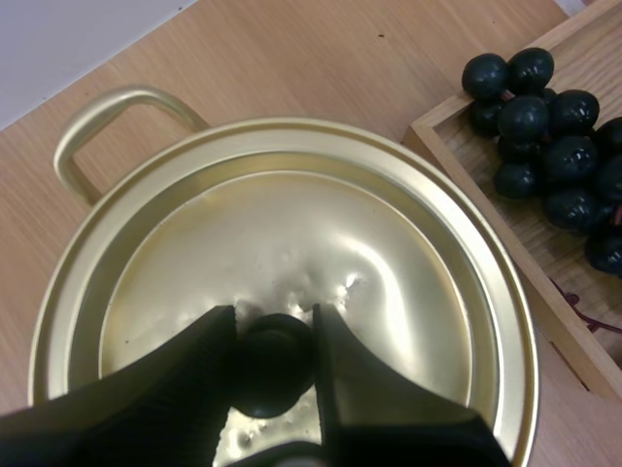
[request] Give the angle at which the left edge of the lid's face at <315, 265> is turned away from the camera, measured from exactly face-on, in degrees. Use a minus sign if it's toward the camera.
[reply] 5
